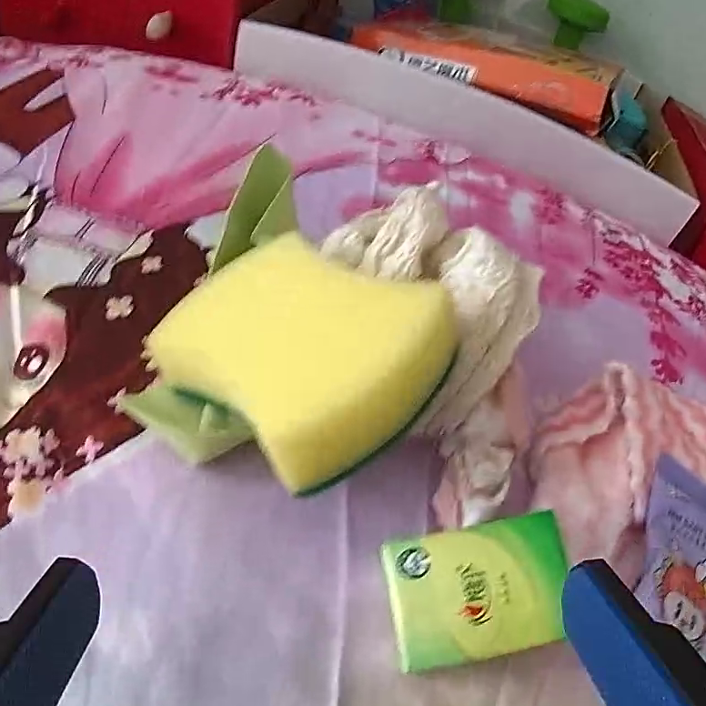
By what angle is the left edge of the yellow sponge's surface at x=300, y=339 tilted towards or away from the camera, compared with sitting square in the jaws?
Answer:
18 degrees away
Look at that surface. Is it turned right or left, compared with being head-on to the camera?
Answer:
left
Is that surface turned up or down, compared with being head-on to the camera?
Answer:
up
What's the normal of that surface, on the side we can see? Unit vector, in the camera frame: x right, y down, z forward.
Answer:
[-0.26, -0.69, -0.68]
